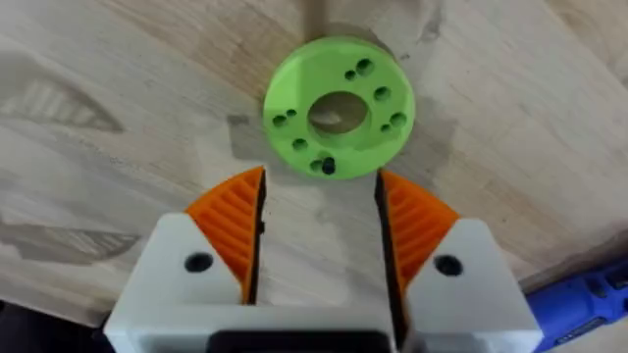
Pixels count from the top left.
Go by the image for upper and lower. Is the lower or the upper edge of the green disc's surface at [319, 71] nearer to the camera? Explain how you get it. Normal (right, down, forward): [-0.01, 0.64, -0.77]
Result: The upper edge
